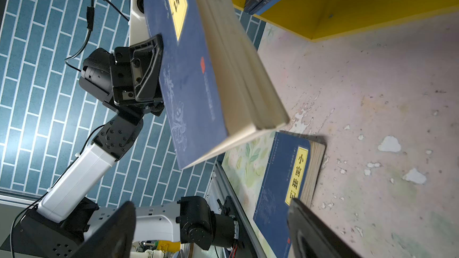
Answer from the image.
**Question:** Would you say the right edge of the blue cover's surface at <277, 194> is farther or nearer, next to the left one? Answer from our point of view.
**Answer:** Nearer.

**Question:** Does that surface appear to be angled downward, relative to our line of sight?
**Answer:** No.

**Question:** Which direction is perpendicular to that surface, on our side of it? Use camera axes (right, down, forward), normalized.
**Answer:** x=-0.93, y=-0.26, z=-0.26

